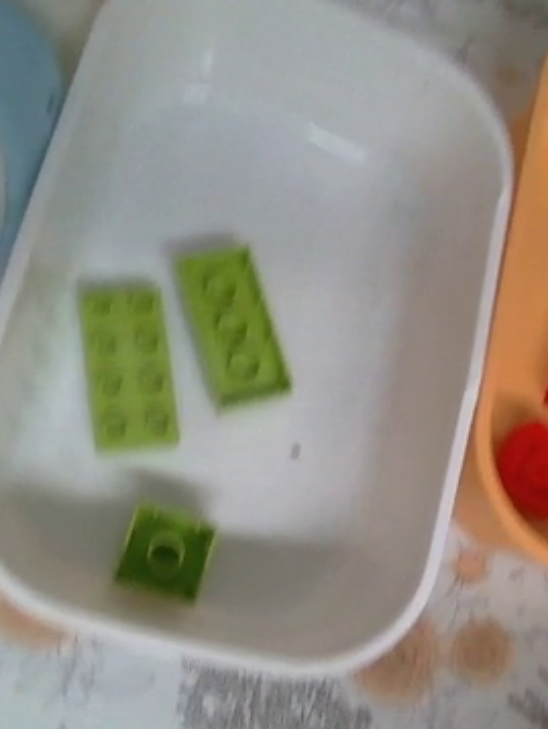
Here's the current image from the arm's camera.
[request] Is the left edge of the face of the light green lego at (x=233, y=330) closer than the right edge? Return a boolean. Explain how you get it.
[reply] Normal (right, down, forward): [0.20, -0.24, -0.95]
Result: true
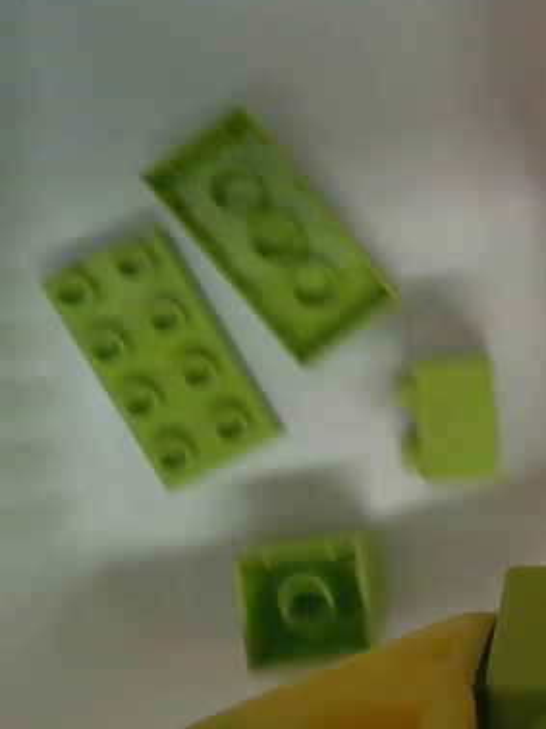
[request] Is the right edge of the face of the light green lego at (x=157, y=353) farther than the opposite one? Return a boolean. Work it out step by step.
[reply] Normal (right, down, forward): [-0.30, 0.05, -0.95]
Result: false
